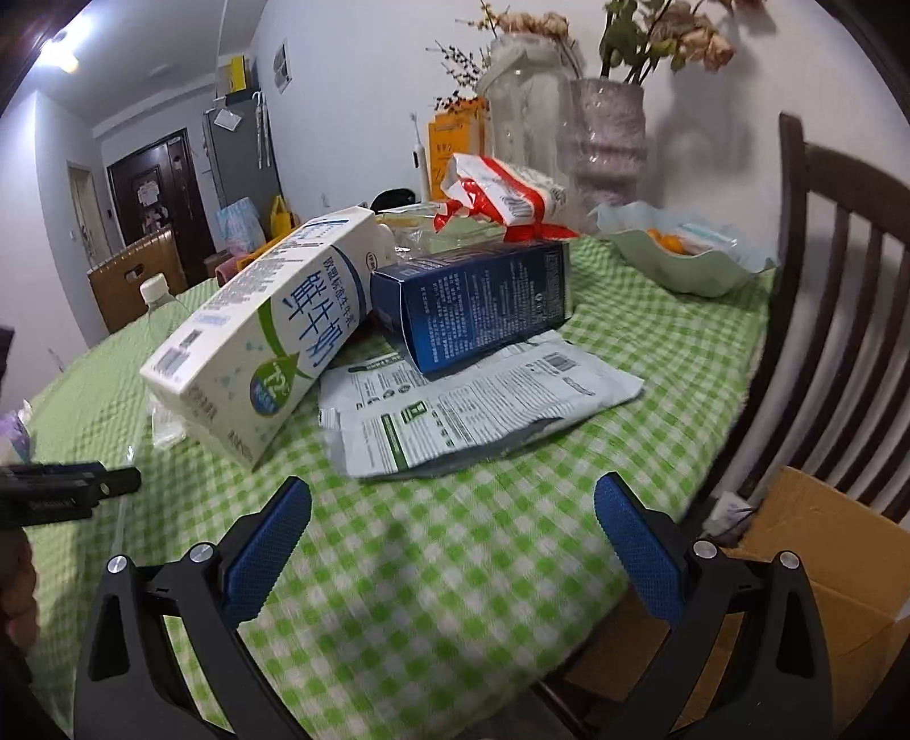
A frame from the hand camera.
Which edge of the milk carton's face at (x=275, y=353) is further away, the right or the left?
the right edge
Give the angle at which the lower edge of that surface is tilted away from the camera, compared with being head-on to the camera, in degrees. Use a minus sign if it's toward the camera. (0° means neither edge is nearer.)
8
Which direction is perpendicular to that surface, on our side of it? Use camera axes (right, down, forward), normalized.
[0.93, 0.14, -0.35]
